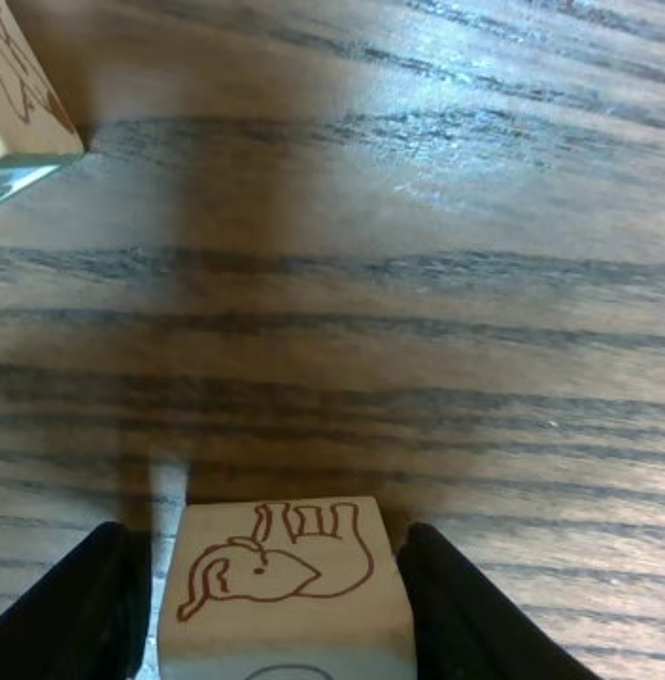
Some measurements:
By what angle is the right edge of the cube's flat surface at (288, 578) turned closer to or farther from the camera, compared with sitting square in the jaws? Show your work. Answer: Normal (right, down, forward): x=0.00, y=-0.93, z=-0.36
Line between the fingertips: x=0.99, y=0.01, z=0.13
Result: 3 degrees closer to the camera
